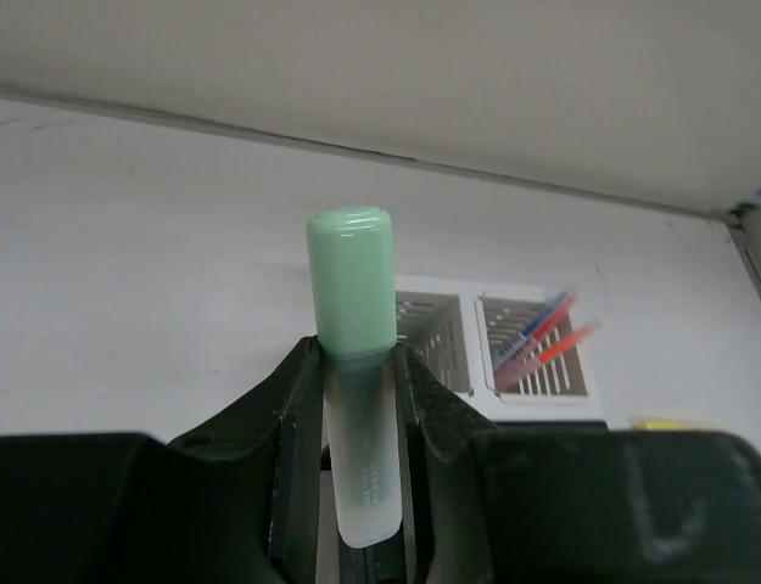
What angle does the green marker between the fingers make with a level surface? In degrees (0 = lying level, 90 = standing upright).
44°
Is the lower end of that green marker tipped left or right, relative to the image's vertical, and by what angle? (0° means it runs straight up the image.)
4° right
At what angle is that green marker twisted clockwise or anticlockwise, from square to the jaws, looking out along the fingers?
3° anticlockwise
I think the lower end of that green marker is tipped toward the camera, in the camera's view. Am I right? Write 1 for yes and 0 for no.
0
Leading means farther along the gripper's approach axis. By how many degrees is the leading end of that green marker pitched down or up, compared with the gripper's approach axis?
58° up
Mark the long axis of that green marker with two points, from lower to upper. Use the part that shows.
(x=371, y=546) and (x=345, y=207)
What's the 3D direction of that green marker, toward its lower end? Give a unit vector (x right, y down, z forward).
[0.05, 0.95, 0.32]
